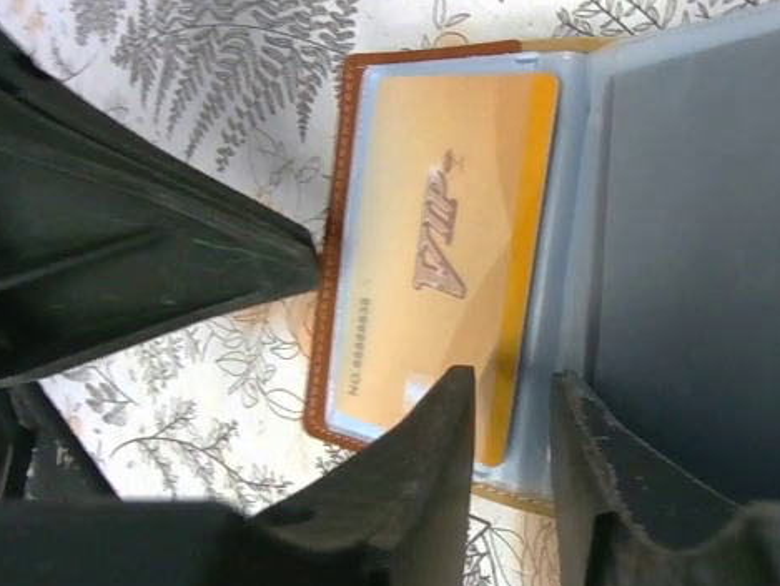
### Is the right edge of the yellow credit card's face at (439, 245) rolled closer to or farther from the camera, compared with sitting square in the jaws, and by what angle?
36° closer to the camera

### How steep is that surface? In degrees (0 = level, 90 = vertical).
1°

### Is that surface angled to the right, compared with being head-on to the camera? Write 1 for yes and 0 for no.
0

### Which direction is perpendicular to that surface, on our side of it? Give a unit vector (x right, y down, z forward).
x=-0.73, y=-0.03, z=-0.69

